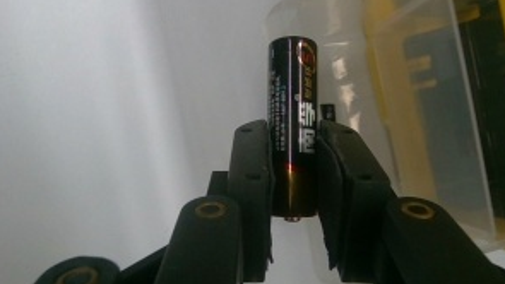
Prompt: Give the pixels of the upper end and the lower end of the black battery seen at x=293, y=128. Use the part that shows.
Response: x=294, y=36 and x=292, y=218

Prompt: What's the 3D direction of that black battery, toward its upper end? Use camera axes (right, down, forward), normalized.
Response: (0.02, -1.00, 0.08)

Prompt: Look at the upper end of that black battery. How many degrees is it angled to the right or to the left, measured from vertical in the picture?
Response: 0°

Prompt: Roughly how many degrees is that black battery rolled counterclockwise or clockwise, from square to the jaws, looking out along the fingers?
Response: clockwise by 1°

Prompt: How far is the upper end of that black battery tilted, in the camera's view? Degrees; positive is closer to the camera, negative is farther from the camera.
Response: -7

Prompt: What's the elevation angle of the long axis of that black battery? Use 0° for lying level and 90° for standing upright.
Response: 4°

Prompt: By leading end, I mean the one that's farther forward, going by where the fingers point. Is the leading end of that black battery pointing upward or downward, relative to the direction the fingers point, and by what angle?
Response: upward by 68°

